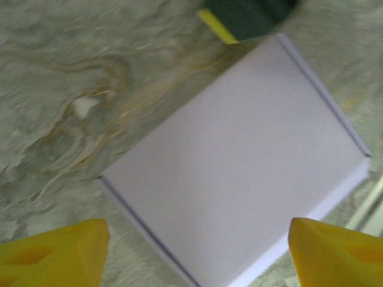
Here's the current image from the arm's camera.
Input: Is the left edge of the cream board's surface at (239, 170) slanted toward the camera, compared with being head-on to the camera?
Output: yes
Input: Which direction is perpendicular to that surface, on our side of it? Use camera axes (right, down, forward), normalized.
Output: [0.10, 0.01, -0.99]
